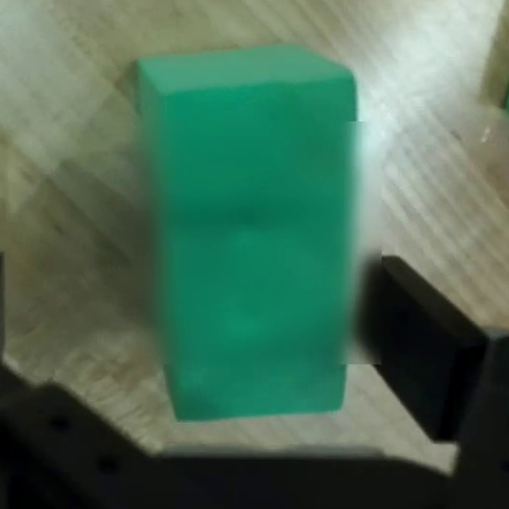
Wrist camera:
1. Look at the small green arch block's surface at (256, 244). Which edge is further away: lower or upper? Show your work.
Normal (right, down, forward): (0.24, 0.41, -0.88)
Result: Lower.
